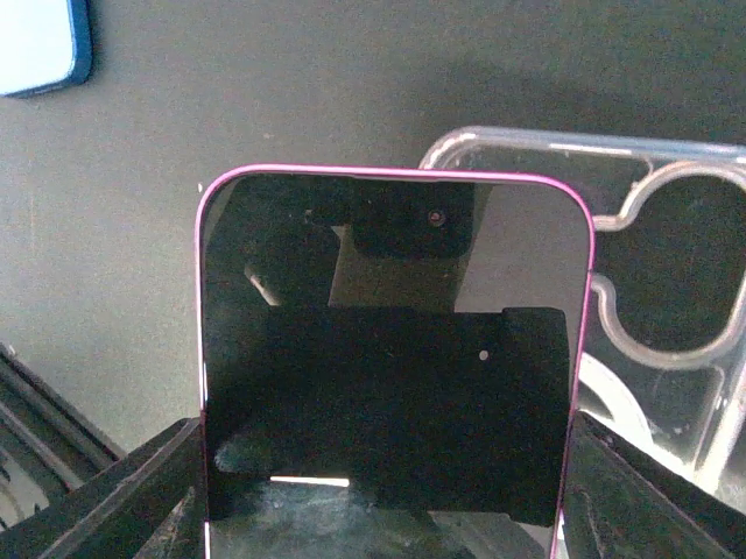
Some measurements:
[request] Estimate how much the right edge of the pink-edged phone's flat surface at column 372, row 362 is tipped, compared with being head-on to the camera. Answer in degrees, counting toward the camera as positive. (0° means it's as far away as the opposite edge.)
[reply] 0
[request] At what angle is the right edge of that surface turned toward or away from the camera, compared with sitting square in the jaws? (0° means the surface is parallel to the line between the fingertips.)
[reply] away by 1°
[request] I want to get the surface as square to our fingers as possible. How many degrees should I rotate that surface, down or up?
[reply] turn it down by 24°
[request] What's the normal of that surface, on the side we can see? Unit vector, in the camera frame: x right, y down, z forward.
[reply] x=0.00, y=0.03, z=-1.00
